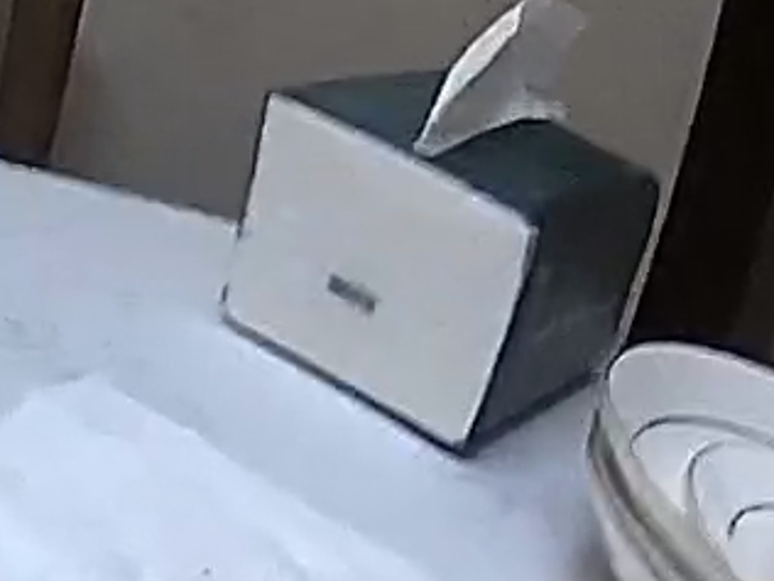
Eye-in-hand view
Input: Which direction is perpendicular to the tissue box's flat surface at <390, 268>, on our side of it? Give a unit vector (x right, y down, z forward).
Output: [-0.39, 0.17, -0.90]
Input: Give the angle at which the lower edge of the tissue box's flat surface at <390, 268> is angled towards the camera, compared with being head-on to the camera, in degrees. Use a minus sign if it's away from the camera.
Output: -10
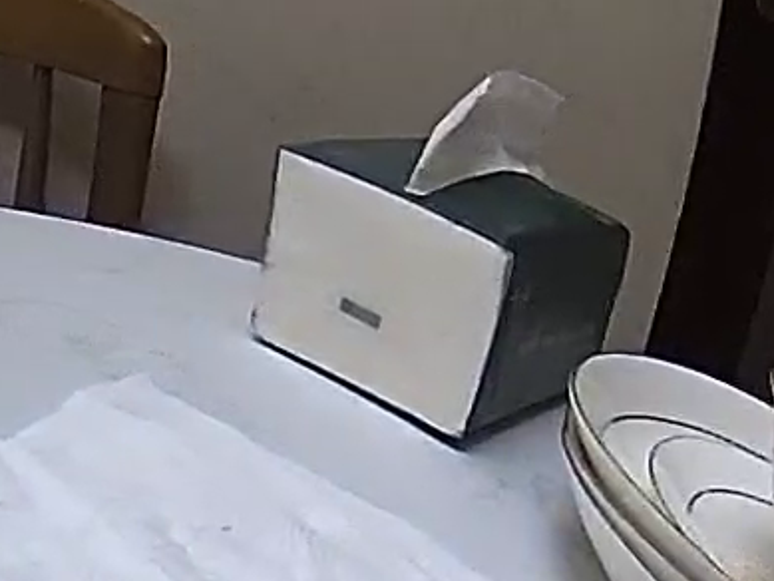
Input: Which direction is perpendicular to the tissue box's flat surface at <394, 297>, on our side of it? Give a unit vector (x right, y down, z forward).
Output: [-0.42, 0.15, -0.90]
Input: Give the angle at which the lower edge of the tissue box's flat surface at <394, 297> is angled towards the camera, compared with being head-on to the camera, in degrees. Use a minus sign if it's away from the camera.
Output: -9
